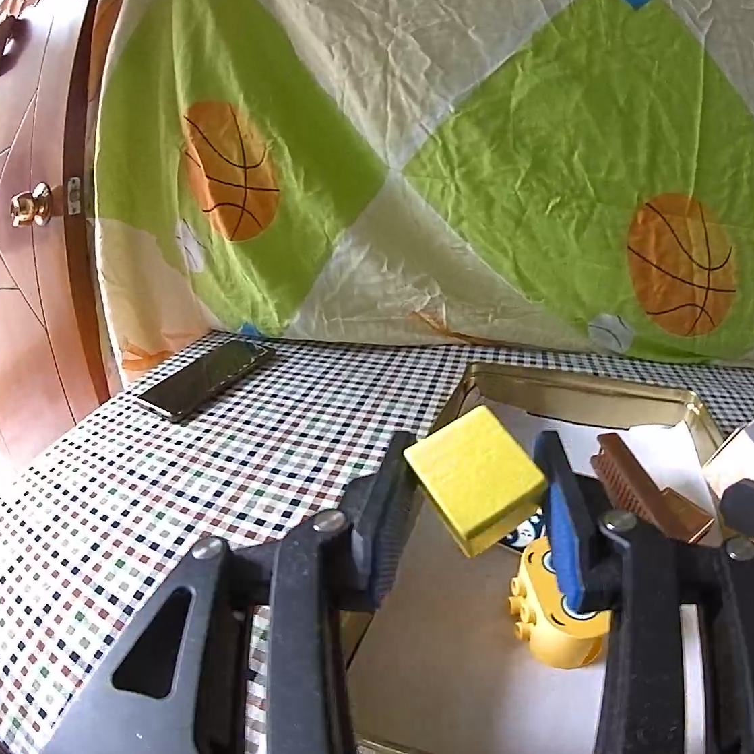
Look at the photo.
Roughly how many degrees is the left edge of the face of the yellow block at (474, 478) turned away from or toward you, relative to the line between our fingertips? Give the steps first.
Normal (right, down, forward): [-0.22, -0.56, -0.80]
Line between the fingertips: [0.98, 0.02, -0.22]
Result: Away from me by 3°

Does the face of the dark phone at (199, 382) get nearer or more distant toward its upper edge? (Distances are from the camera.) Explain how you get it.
Normal (right, down, forward): [-0.04, -0.88, -0.48]
Result: More distant

